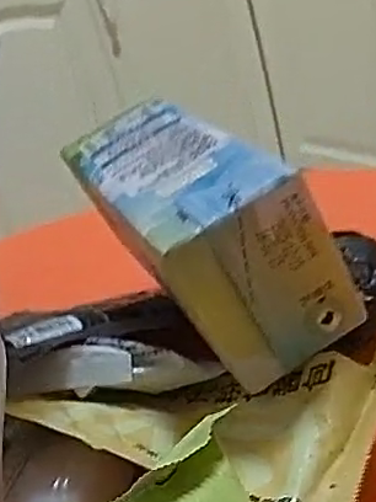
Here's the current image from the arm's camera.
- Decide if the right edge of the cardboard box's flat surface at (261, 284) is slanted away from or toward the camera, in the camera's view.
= Away
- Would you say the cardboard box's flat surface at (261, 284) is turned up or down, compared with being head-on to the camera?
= Down
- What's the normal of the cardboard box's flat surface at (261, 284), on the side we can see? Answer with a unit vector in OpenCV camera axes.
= [0.25, 0.31, -0.92]
